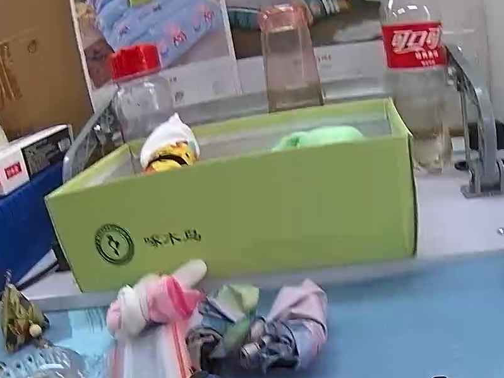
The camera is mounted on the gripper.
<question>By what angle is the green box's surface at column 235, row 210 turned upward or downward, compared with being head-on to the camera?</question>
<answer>23 degrees downward.</answer>
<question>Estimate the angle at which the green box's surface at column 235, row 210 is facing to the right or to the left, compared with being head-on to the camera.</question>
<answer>14 degrees to the left.</answer>
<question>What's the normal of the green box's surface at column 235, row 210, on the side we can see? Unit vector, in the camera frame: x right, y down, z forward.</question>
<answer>[-0.20, 0.34, -0.92]</answer>
